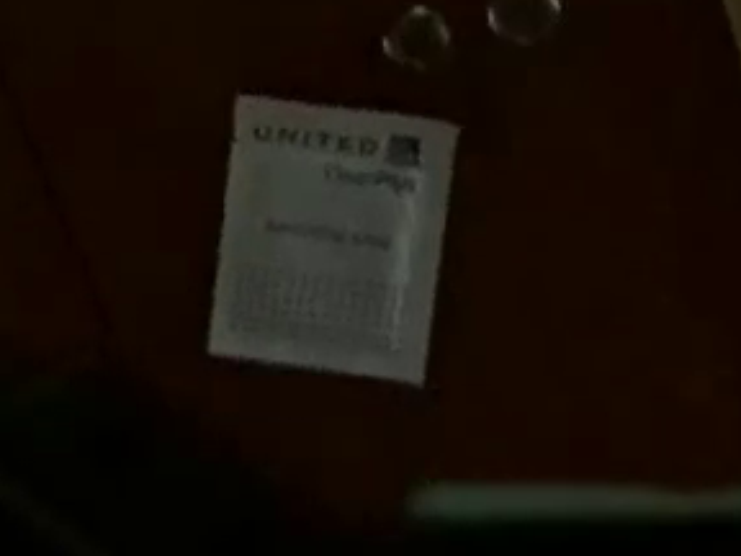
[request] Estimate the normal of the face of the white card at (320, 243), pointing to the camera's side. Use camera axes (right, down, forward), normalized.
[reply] x=0.00, y=0.32, z=-0.95
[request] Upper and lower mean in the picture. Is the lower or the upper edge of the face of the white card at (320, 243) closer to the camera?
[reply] Upper
